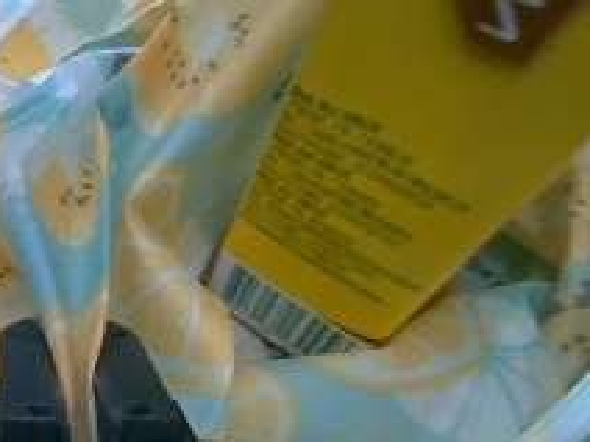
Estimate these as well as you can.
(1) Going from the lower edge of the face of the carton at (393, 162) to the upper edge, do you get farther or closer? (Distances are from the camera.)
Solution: closer
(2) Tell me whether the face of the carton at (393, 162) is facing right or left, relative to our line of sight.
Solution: left
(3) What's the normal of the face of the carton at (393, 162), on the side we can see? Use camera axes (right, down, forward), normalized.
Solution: (-0.41, 0.57, -0.71)
